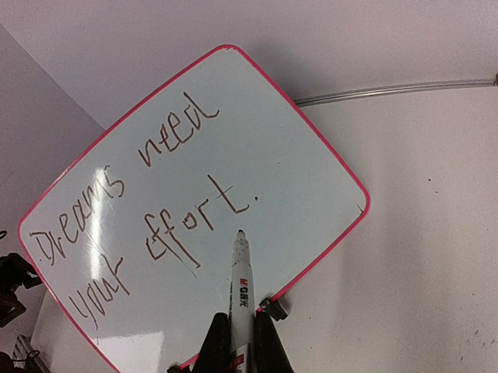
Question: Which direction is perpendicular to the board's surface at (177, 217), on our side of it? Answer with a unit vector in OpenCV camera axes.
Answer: x=0.08, y=-0.11, z=-0.99

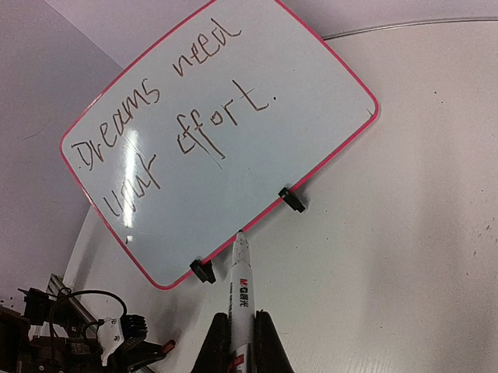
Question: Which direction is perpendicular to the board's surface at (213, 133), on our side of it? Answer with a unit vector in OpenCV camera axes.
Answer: x=-0.04, y=0.02, z=-1.00

